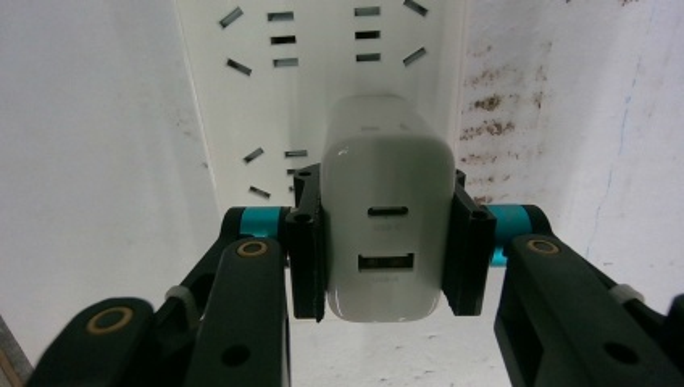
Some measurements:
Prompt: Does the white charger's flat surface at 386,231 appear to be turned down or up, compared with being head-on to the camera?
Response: Down

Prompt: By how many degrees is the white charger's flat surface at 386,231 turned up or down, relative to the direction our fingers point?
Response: Down by 5°

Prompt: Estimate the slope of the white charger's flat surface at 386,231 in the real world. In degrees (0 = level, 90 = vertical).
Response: 2°

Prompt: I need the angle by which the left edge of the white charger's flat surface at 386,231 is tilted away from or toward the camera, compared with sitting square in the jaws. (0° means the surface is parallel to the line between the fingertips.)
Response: Toward the camera by 3°

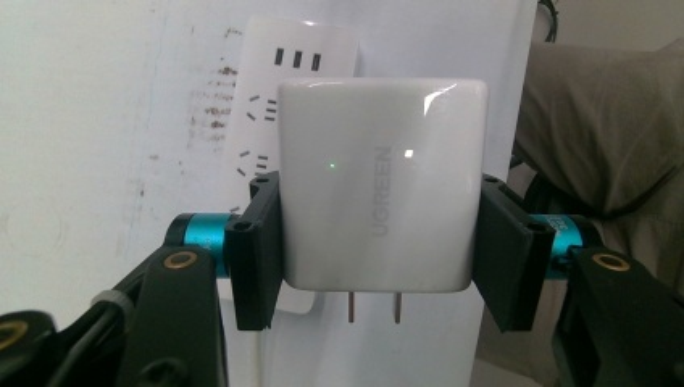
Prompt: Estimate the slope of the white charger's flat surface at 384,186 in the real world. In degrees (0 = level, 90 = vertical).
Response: 13°

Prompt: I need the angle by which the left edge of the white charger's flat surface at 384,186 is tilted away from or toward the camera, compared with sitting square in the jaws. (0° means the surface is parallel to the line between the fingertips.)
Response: Away from the camera by 3°

